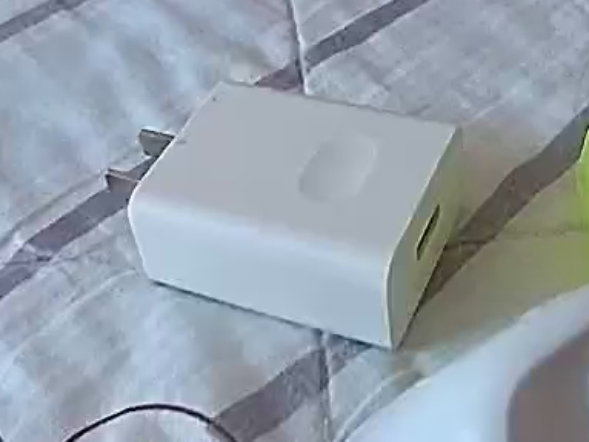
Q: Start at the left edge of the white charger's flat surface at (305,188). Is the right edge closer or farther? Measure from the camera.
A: Closer
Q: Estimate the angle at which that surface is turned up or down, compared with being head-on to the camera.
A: 46 degrees up
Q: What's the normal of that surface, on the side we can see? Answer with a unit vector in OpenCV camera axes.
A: (-0.13, -0.68, -0.72)
